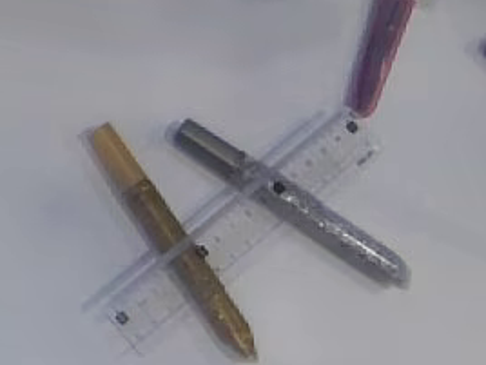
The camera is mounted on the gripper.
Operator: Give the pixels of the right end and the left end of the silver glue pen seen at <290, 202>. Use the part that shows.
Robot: <409, 281> and <178, 128>
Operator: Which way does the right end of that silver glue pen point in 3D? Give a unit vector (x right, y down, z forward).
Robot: x=0.80, y=0.58, z=0.15
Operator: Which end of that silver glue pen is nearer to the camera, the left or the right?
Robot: left
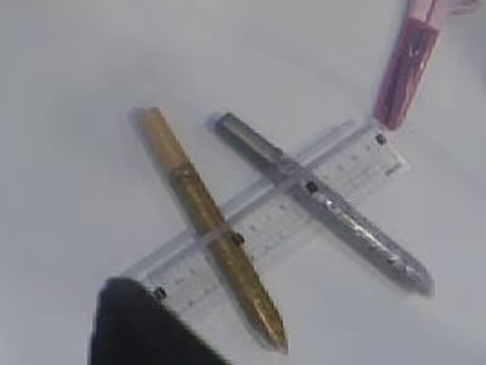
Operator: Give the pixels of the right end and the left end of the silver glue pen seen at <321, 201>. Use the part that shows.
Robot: <434, 293> and <218, 118>
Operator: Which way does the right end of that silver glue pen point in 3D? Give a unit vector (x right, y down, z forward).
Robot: x=0.74, y=0.65, z=0.18
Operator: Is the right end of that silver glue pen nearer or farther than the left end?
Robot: farther
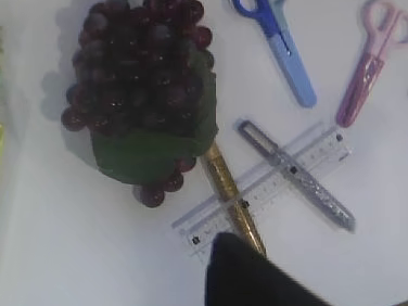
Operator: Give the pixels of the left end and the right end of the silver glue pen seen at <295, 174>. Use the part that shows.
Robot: <241, 123> and <354, 229>
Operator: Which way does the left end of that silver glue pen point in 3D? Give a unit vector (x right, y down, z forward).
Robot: x=-0.69, y=-0.66, z=-0.30
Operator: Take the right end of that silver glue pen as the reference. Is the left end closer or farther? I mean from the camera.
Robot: closer
